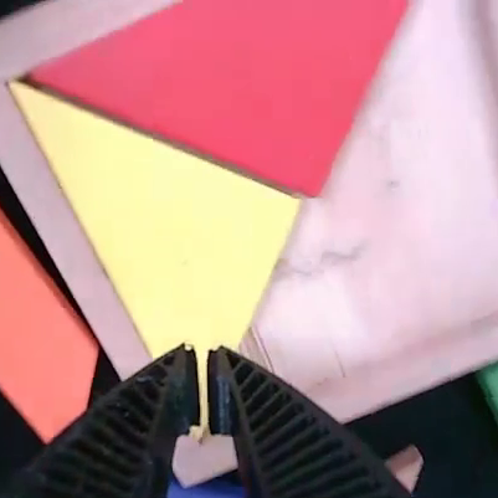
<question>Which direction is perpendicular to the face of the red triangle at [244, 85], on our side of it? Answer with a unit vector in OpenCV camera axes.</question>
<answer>(0.10, 0.22, -0.97)</answer>
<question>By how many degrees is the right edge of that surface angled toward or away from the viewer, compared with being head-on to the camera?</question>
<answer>6 degrees away</answer>
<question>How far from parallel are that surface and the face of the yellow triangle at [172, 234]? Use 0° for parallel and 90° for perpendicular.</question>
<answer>1 degree</answer>
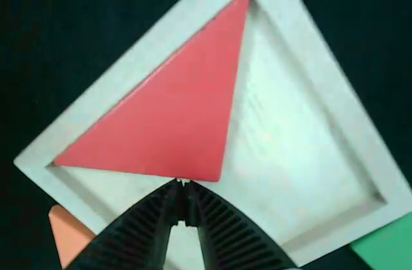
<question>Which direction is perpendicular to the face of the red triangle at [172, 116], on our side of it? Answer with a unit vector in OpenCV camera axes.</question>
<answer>(-0.01, 0.35, -0.94)</answer>
